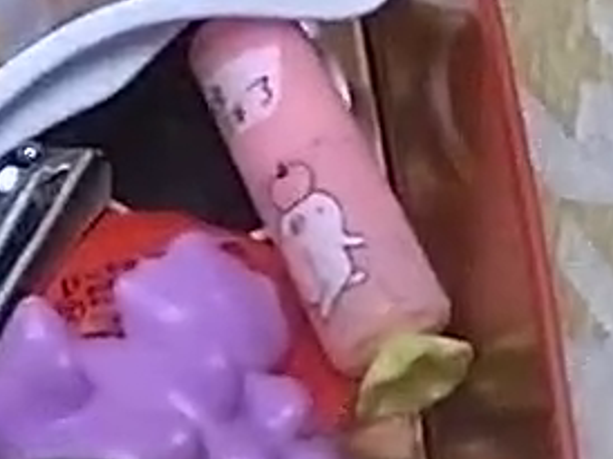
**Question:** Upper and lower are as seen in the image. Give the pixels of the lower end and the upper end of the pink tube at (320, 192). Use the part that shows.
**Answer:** (410, 373) and (226, 12)

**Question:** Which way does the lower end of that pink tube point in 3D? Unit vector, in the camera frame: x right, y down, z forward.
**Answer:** (0.40, 0.78, -0.48)

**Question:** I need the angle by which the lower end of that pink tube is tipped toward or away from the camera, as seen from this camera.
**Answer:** Toward by 30 degrees

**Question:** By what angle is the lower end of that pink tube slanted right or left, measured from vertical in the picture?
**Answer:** Right by 27 degrees

